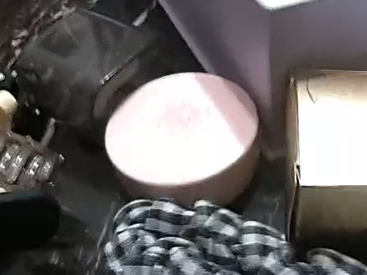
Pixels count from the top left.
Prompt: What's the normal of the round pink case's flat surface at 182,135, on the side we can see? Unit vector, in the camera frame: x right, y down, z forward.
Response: x=-0.17, y=-0.65, z=-0.74

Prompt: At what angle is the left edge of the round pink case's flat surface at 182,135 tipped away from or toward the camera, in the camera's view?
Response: away from the camera by 14 deg

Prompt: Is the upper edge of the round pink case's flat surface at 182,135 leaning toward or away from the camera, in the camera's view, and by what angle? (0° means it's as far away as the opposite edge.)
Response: away from the camera by 42 deg

